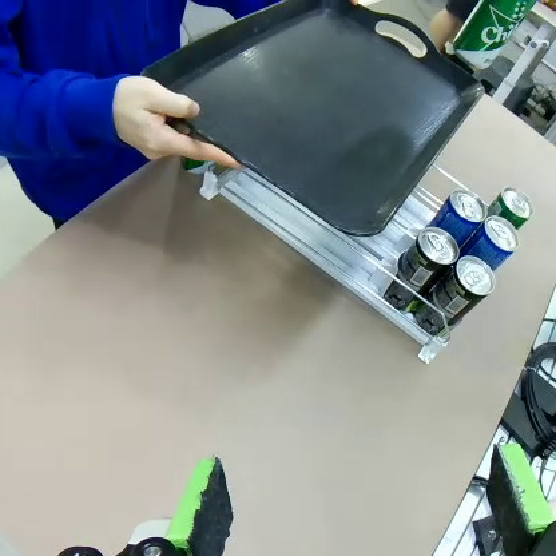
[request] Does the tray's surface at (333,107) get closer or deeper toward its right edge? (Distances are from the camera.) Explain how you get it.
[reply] Normal (right, down, forward): (0.21, -0.47, -0.86)
Result: Deeper.
